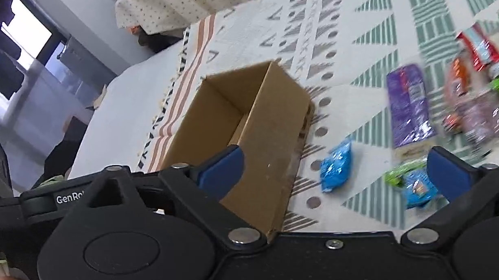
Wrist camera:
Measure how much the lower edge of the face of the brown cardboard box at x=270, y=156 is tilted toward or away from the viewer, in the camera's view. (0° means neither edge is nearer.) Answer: Toward by 2°.
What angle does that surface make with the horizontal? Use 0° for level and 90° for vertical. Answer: 85°.
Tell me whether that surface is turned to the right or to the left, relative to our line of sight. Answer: Right.
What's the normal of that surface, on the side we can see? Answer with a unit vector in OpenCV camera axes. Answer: [0.62, -0.05, -0.78]
